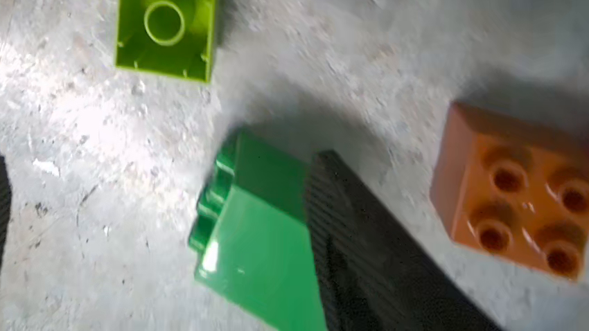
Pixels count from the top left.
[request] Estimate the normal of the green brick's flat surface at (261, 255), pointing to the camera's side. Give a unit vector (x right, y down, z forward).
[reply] [0.15, 0.50, -0.85]
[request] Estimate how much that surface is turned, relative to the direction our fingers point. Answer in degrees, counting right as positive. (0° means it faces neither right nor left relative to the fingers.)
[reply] -7
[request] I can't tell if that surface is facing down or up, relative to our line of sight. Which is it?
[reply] down
